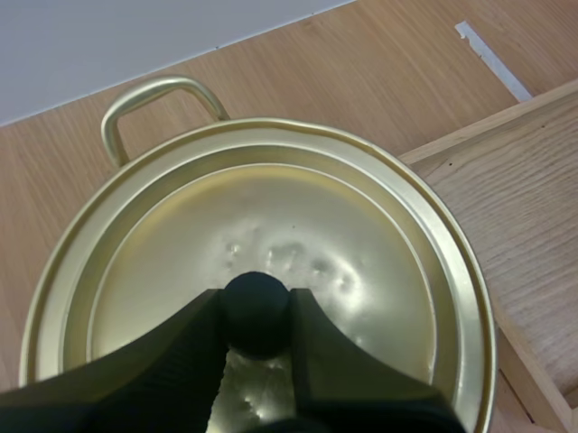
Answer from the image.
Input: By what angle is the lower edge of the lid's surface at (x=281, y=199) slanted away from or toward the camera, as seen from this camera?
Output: Toward the camera by 23°.
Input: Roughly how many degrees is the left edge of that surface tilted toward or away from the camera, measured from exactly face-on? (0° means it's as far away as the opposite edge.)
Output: Away from the camera by 2°.
